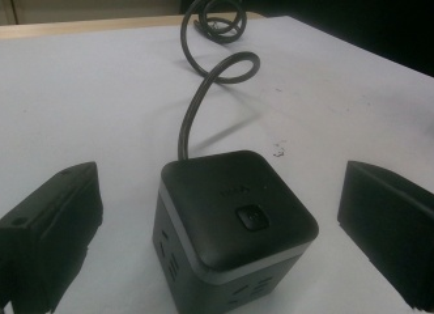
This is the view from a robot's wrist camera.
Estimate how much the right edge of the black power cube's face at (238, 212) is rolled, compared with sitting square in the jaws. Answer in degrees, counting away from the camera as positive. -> 9
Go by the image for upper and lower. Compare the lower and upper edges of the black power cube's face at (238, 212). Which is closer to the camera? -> the lower edge
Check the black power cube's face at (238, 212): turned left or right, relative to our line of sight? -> right
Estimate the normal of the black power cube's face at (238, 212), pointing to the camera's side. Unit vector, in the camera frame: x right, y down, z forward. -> x=0.21, y=-0.72, z=-0.66
